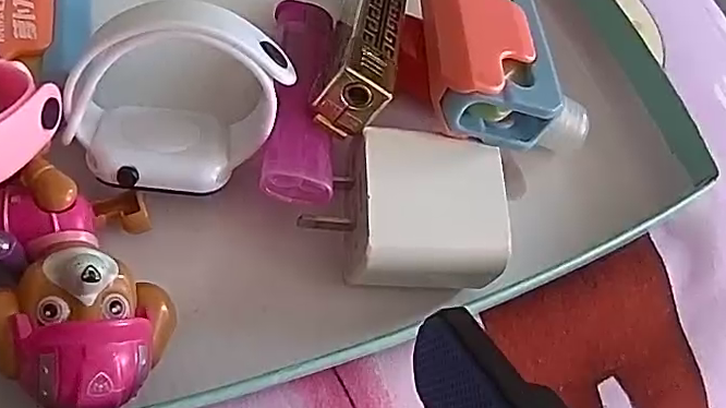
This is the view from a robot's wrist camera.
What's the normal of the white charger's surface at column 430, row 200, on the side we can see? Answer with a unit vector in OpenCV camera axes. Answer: (0.27, -0.38, -0.88)
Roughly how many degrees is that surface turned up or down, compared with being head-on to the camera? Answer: up by 24°
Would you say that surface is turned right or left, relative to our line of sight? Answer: right
